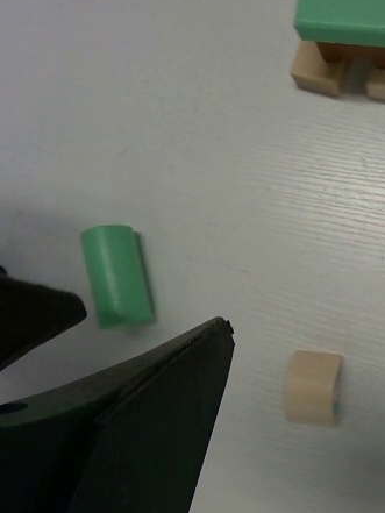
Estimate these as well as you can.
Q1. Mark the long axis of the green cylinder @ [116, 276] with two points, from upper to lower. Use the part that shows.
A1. [106, 225] and [126, 327]

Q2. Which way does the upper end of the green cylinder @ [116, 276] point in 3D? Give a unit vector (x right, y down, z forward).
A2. (-0.18, -0.97, 0.18)

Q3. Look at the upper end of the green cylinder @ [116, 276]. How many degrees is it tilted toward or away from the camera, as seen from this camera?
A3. 9 degrees away

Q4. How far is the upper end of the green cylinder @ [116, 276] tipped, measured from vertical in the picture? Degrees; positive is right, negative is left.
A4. -11

